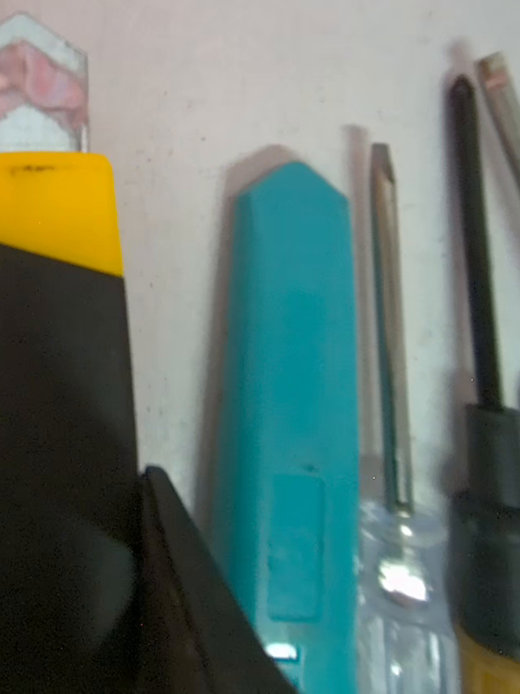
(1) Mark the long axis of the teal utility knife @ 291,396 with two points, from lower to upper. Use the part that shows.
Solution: 288,687 and 293,162
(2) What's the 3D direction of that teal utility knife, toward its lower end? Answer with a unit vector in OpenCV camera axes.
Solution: [-0.06, 0.99, 0.11]
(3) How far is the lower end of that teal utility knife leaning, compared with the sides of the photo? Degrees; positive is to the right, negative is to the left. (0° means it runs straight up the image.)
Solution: -1
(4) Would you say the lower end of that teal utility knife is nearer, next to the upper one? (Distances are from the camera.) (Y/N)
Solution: N
